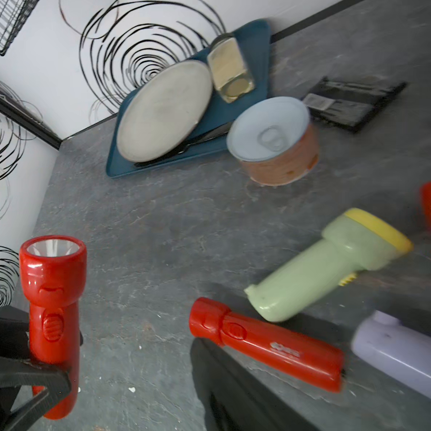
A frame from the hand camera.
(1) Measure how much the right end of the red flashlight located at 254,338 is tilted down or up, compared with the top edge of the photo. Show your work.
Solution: Ends: right 342,376; left 190,311
Result: Down by 23°
